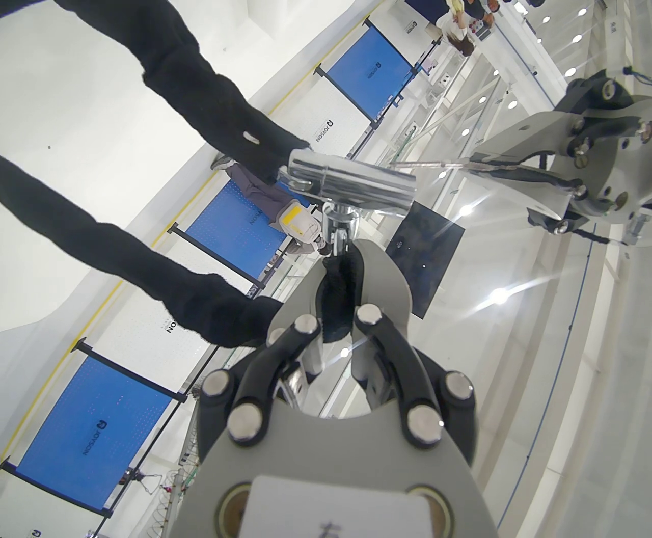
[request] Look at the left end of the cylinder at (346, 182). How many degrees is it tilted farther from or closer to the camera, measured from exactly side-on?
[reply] 1° closer
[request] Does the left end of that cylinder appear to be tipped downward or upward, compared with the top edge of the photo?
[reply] up
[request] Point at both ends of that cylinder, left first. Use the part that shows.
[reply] (280, 165) and (413, 199)
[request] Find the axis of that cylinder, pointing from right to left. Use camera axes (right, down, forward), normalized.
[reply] (-0.97, -0.24, -0.02)
